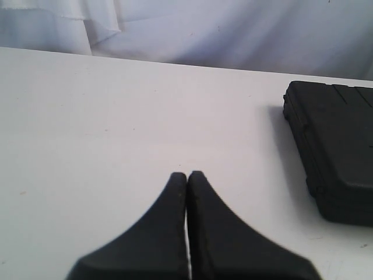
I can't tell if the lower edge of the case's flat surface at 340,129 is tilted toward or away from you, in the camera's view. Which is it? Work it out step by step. Normal (right, down, forward): (0.06, -0.80, -0.60)
Result: toward
